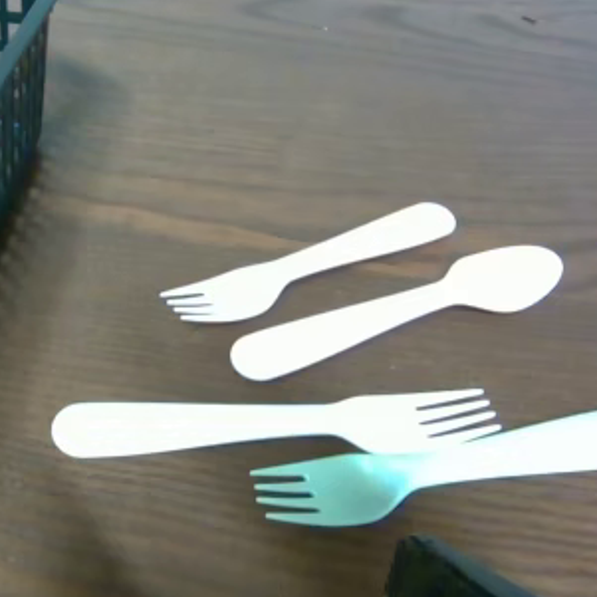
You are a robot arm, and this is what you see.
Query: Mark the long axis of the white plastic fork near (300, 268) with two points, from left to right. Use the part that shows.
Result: (170, 319) and (451, 208)
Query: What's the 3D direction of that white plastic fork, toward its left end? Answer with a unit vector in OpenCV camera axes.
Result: (-0.75, 0.32, -0.57)
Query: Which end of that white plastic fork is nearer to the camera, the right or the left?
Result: left
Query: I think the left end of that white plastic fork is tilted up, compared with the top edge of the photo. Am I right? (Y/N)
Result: N
